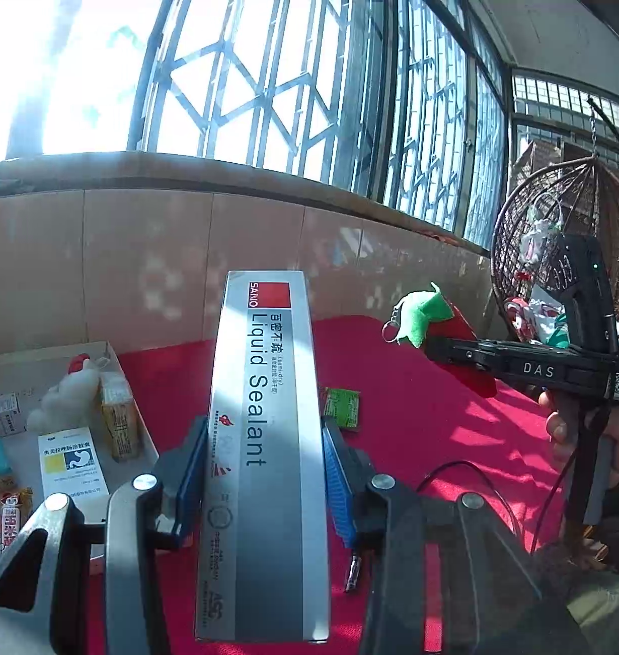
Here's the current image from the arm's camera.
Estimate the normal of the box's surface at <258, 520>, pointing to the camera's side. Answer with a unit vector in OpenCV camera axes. x=0.09, y=-0.75, z=-0.66
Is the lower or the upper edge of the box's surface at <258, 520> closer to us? Lower.
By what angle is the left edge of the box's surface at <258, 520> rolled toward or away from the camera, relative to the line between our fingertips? 2° away.
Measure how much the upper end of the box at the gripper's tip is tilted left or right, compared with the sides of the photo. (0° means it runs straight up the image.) 1° left.
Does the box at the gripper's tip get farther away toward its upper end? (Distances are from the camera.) Yes.
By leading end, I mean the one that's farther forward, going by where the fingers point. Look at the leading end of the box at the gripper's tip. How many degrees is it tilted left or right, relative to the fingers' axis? 0°.
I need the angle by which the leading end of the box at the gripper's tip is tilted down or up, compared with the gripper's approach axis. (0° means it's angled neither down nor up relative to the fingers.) 32° up.
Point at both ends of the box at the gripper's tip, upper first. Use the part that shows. <261, 271> and <265, 643>
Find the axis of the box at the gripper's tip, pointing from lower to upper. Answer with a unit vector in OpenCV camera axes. x=-0.11, y=-0.70, z=0.70
